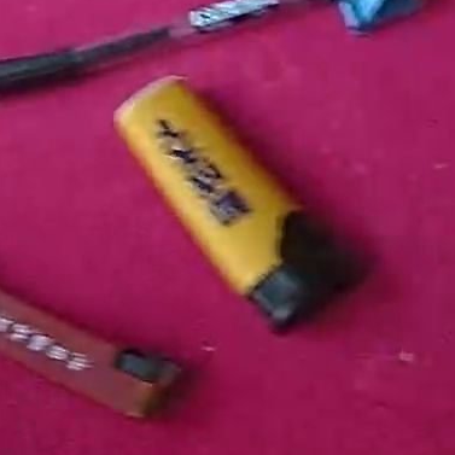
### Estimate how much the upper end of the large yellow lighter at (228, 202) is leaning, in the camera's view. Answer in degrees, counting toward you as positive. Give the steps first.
Ends: upper (141, 90); lower (320, 307)
Axis, lower to upper (right, down, forward): (-0.53, -0.71, 0.47)
Result: -31

